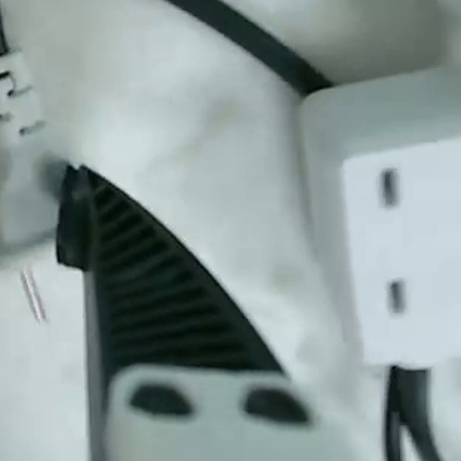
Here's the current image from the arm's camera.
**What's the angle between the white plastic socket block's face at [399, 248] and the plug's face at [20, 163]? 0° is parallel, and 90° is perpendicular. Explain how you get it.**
Normal (right, down, forward): [0.22, 0.56, -0.80]
Other normal: [0.31, 0.53, -0.79]
Result: 6°

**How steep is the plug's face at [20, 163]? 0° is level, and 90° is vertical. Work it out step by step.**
Normal (right, down, forward): [0.31, 0.53, -0.79]
Up: [0.27, 0.57, -0.78]
Result: 3°

